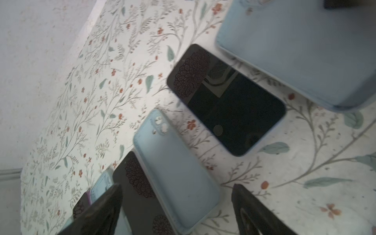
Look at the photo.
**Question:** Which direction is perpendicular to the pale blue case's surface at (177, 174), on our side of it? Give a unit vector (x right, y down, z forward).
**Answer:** (-0.44, -0.18, -0.88)

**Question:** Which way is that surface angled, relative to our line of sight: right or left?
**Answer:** left

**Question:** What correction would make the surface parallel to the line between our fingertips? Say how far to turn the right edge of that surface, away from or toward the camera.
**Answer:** turn it 31° away from the camera

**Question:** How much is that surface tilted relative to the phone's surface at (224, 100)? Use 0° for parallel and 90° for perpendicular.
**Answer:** 1°

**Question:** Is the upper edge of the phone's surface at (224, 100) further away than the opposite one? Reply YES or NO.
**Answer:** YES

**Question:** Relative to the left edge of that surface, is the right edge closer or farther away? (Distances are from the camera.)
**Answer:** closer

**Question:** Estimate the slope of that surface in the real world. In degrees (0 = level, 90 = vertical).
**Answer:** 2°

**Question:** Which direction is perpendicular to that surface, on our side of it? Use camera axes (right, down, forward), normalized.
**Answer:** (-0.42, -0.17, -0.89)

